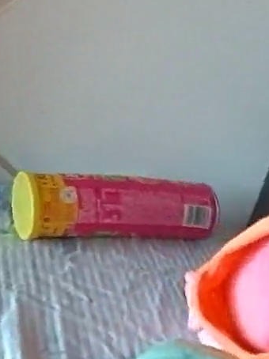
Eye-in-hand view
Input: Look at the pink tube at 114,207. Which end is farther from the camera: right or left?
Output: The right end
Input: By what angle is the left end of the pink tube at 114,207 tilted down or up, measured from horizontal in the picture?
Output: Up by 3 degrees
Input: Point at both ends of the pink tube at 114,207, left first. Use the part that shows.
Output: 10,206 and 217,217
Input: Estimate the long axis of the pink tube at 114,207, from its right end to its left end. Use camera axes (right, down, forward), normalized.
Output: (-0.88, -0.06, -0.46)
